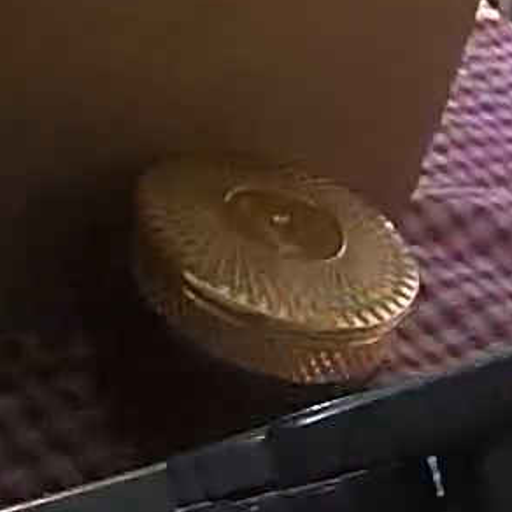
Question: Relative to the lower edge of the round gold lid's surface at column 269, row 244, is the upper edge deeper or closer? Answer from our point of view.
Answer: deeper

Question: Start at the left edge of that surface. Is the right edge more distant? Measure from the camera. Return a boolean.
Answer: true

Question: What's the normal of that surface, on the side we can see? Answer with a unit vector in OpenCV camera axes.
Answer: (0.30, -0.78, -0.55)

